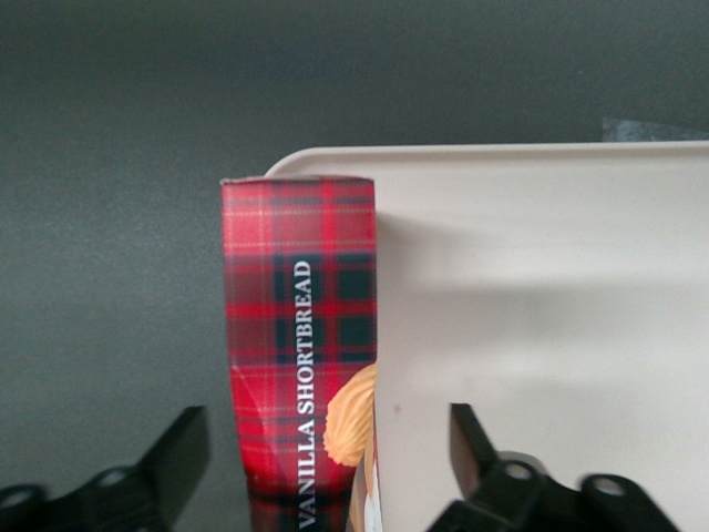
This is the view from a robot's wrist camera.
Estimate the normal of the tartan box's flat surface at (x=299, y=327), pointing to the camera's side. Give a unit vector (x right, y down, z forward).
x=0.08, y=0.00, z=-1.00
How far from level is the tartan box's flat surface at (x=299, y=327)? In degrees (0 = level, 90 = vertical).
3 degrees
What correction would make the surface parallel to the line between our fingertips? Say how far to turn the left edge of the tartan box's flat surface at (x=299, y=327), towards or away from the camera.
turn it 5 degrees away from the camera
